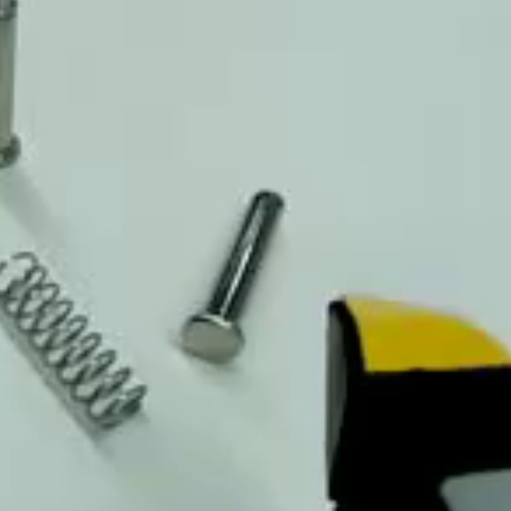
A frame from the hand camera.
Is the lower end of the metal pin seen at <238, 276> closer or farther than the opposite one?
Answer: closer
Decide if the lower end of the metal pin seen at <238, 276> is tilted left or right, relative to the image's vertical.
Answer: left
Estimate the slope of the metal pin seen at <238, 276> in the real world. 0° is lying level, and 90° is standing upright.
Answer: 1°
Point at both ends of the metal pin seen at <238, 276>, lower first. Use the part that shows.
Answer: <202, 359> and <271, 192>
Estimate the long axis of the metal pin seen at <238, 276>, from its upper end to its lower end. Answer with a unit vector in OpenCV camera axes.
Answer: x=-0.26, y=0.69, z=-0.68
